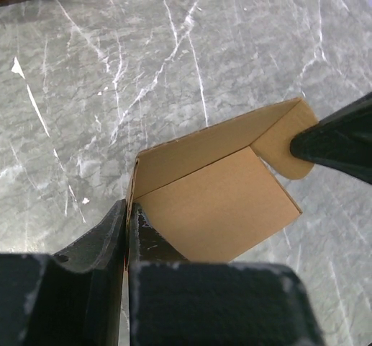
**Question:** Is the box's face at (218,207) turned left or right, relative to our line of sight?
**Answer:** right

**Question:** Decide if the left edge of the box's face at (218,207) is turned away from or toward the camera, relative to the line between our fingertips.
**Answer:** toward

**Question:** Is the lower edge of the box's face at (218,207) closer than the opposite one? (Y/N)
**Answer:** Y

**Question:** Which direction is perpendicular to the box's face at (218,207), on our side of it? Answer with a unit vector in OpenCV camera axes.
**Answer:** (0.31, -0.42, -0.85)

